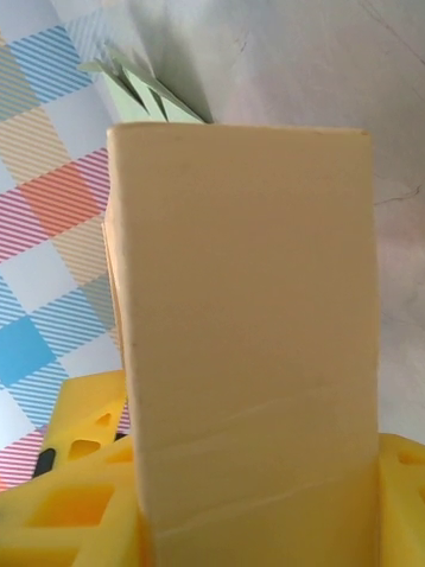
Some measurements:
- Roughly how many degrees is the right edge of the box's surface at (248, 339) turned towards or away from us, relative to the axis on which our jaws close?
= away from us by 18°
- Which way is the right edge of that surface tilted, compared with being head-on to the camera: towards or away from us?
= away from us
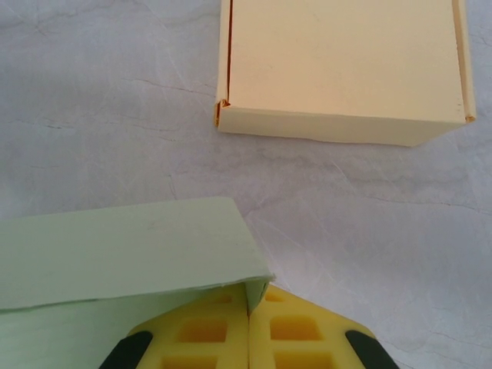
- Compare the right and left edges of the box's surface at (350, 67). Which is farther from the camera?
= the right edge
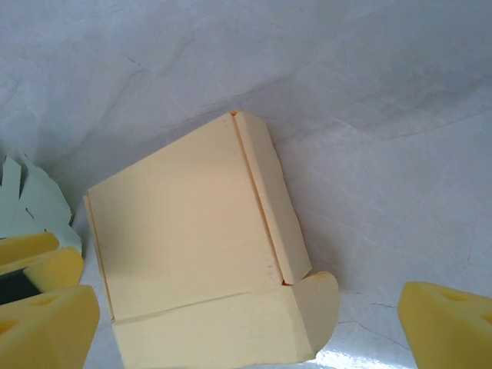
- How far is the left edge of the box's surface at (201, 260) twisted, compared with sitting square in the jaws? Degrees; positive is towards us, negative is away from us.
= -28
